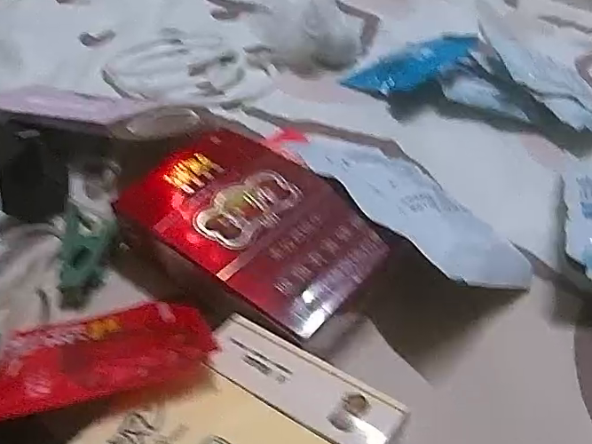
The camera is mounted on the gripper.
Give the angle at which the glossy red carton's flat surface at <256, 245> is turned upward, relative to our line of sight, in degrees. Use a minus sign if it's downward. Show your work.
Normal (right, down, forward): x=-0.01, y=-0.70, z=-0.72
Result: 42
